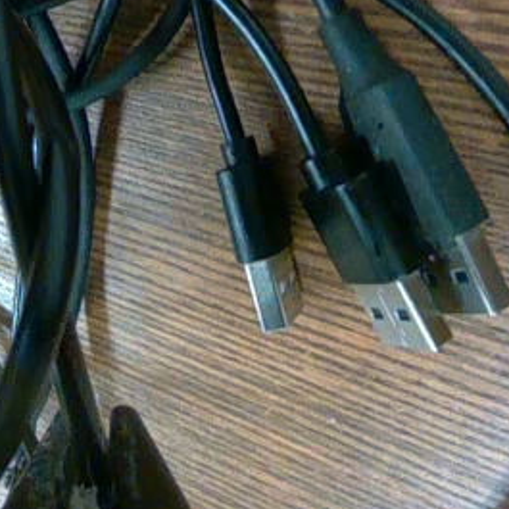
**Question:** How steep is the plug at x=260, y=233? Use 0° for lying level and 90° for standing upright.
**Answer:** 0 degrees

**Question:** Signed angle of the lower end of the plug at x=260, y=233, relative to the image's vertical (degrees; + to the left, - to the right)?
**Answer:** -15

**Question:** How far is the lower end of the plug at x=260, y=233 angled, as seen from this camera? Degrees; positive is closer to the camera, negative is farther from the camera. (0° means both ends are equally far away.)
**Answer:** -10

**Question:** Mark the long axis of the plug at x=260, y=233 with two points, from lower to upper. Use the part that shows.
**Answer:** x=286, y=329 and x=235, y=140

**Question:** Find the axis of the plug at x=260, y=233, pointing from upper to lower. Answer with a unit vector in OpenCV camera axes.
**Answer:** x=0.25, y=0.95, z=0.20

